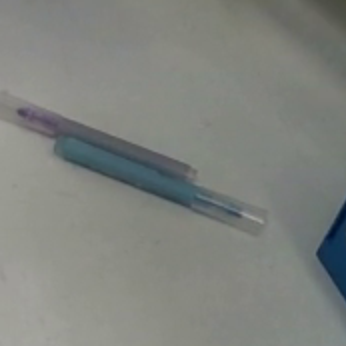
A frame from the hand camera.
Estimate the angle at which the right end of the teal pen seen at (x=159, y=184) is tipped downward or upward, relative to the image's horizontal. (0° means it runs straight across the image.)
21 degrees down

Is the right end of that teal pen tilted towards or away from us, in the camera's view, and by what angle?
4 degrees towards

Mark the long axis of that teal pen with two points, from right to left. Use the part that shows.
(x=265, y=225) and (x=55, y=143)

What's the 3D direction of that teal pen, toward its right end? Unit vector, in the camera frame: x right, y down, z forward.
[0.93, 0.37, -0.06]

